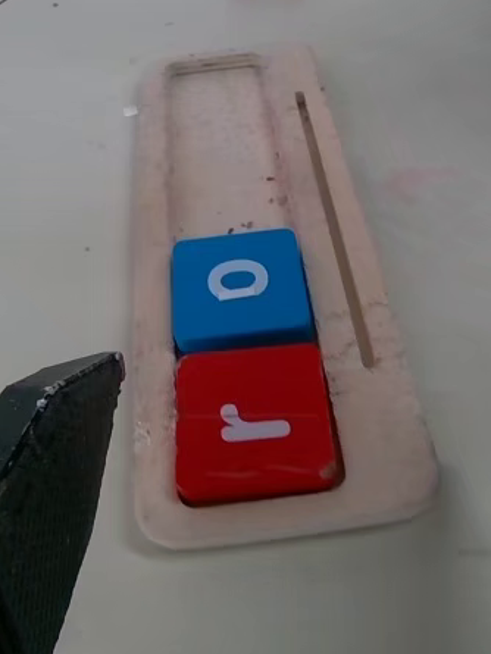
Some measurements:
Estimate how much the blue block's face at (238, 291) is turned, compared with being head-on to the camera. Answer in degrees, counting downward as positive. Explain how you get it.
Normal (right, down, forward): [-0.06, -0.59, -0.80]
Result: -40

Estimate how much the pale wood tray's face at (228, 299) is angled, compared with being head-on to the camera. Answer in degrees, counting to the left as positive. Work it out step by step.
Normal (right, down, forward): [-0.03, -0.58, -0.82]
Result: 4

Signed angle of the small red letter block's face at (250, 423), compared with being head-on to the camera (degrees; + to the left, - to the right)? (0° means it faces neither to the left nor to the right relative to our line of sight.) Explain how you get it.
Normal (right, down, forward): [-0.07, -0.58, -0.81]
Result: 4

